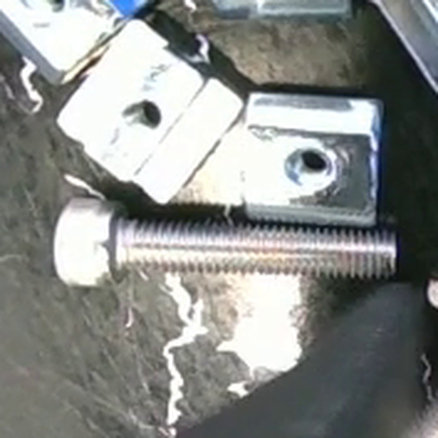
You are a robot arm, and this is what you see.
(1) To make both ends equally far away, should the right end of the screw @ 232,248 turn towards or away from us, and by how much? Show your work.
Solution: Ends: right 395,254; left 54,242
Axis, left to right (right, down, forward): x=0.96, y=0.04, z=-0.29
Result: turn it away from us by 16 degrees
